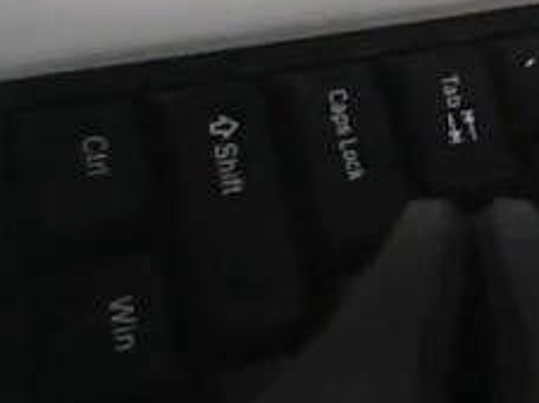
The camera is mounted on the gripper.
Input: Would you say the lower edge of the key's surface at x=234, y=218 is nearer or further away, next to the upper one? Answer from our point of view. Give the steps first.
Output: Normal (right, down, forward): [0.13, -0.32, -0.94]
Result: Nearer.
